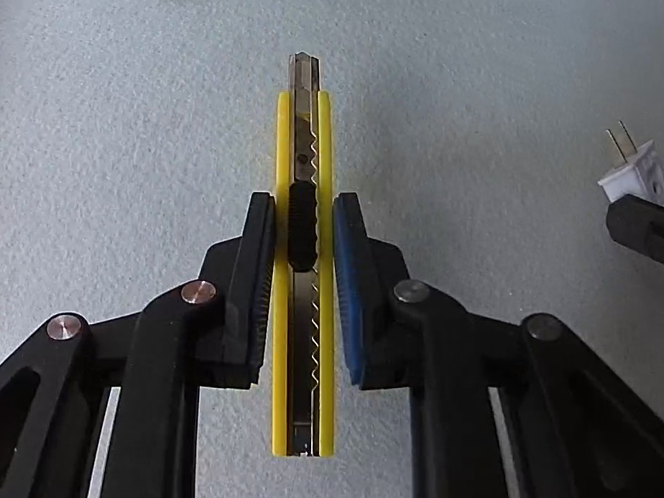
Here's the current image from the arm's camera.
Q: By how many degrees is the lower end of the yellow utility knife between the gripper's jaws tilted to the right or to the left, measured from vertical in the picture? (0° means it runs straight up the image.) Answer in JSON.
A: {"direction": "none", "degrees": 0}
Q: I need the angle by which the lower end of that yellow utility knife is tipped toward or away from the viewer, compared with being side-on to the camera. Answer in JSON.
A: {"direction": "toward", "degrees": 16}
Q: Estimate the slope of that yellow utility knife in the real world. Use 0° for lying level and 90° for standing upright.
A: 4°
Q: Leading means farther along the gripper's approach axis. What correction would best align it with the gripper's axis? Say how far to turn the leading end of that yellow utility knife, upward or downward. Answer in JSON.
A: {"turn": "down", "degrees": 41}
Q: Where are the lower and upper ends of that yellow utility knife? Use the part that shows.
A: (303,455) and (303,53)
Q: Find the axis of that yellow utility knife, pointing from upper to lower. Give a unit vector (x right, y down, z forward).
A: (0.02, 0.97, -0.24)
